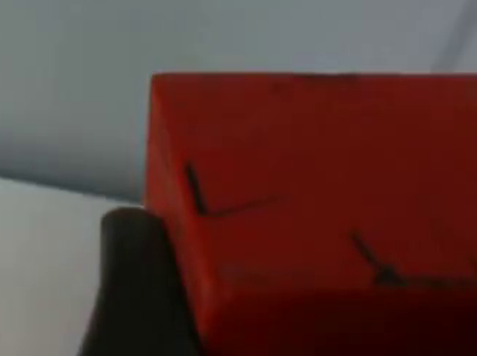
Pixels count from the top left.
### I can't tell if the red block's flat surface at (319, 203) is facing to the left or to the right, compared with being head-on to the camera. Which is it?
Right

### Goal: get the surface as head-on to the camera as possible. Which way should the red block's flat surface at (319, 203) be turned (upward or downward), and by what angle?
Turn it 56° down

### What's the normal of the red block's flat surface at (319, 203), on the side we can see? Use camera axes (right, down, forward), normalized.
[0.09, -0.84, -0.54]

